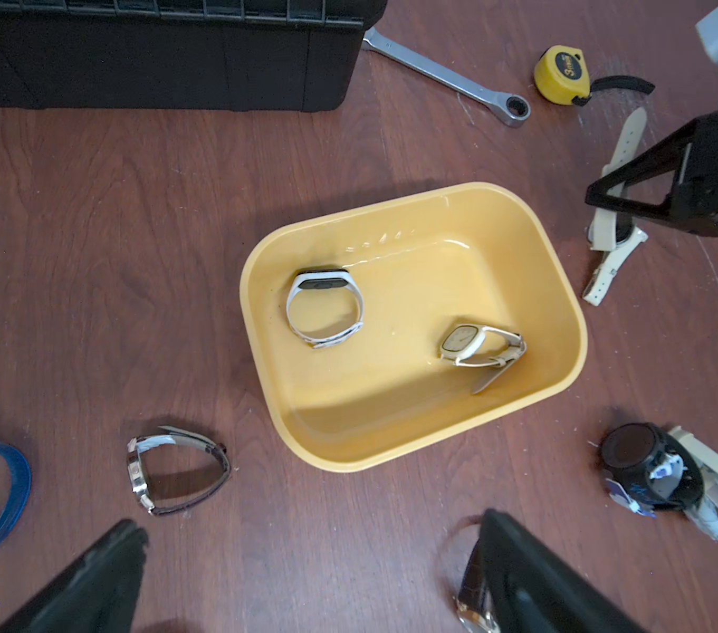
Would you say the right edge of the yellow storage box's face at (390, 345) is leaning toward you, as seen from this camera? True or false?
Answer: False.
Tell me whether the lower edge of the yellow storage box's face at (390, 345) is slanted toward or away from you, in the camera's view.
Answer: Toward.
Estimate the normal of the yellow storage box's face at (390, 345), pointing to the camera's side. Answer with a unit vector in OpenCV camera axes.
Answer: [0.24, -0.26, -0.94]
